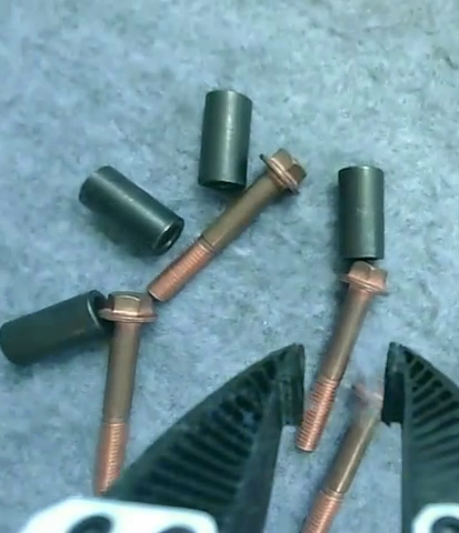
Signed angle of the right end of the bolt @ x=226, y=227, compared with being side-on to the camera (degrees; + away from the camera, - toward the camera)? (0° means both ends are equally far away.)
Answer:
-8
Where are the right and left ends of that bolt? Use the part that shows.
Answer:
x=296, y=160 and x=153, y=297
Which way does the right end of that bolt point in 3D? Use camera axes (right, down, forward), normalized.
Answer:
[0.70, -0.69, -0.18]
